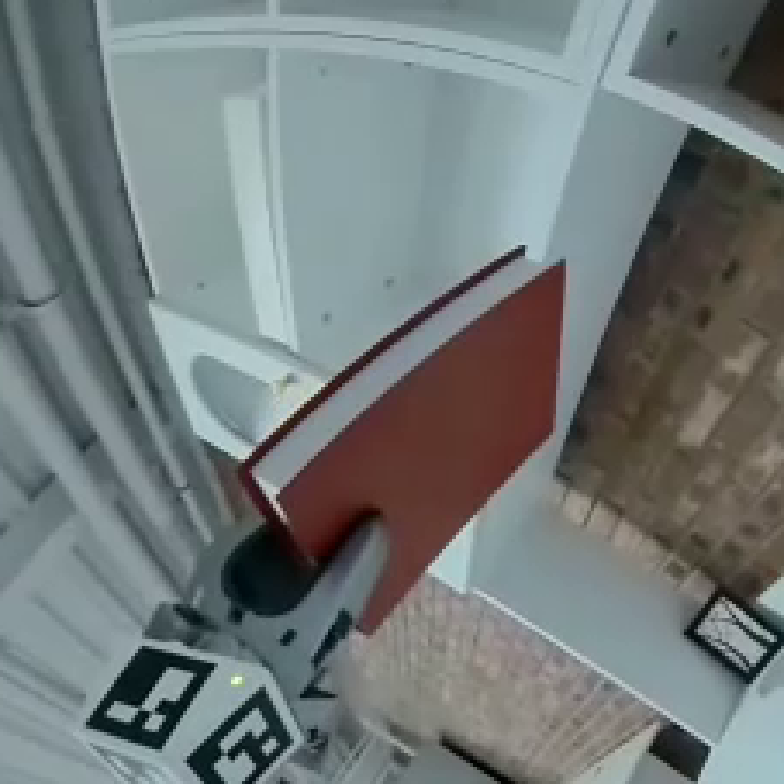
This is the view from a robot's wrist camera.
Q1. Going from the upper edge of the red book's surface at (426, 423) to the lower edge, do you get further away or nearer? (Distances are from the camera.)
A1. Further away

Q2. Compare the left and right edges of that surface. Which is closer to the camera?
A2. Left

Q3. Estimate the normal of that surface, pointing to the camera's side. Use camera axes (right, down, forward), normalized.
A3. (0.68, 0.31, -0.66)

